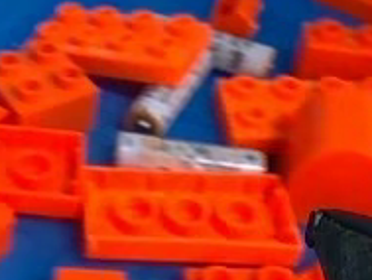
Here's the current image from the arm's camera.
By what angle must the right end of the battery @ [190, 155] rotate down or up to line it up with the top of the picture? Turn it up by 6 degrees
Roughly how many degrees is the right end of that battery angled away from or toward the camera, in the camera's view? Away by 4 degrees
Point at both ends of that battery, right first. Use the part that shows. [267, 163] and [115, 148]
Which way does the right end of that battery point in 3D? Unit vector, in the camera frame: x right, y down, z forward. (0.99, 0.10, 0.06)
